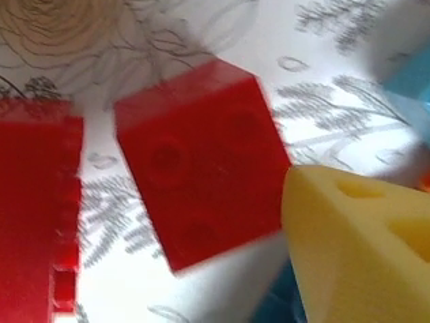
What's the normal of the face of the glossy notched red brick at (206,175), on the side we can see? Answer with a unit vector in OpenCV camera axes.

[0.11, 0.26, -0.96]

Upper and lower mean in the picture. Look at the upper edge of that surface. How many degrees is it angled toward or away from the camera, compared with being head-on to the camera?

toward by 16 degrees

